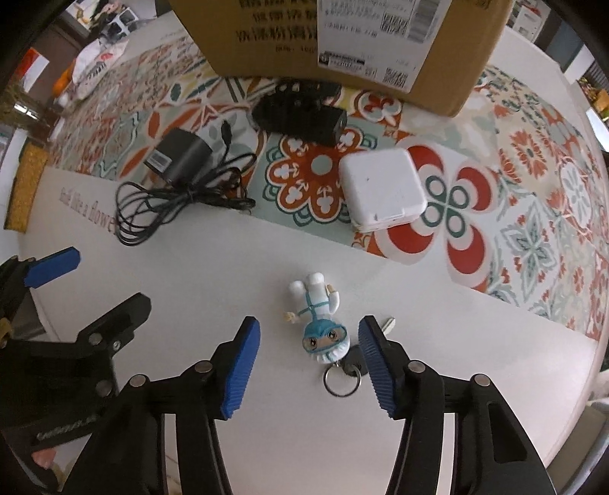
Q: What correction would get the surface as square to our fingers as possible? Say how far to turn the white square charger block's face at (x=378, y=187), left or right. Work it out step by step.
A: Normal (right, down, forward): (-0.13, -0.14, -0.98)
Fingers: (0.01, -0.19, 0.98)
Result: turn it right by 7°
